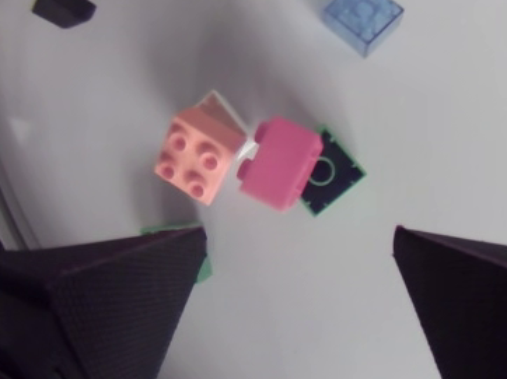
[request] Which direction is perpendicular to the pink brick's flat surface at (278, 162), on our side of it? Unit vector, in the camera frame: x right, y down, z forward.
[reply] x=-0.26, y=0.02, z=-0.97
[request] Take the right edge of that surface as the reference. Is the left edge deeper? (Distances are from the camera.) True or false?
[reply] True
